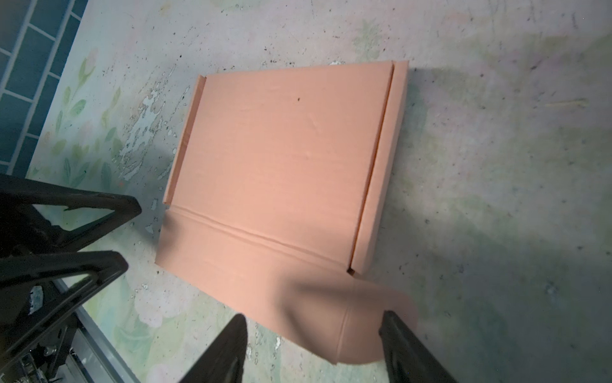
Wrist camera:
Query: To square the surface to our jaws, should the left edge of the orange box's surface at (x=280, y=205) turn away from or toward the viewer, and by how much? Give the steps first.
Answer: Normal (right, down, forward): x=-0.42, y=-0.20, z=-0.88
Line between the fingertips: x=1.00, y=0.00, z=-0.01
Result: turn it 24 degrees toward the viewer
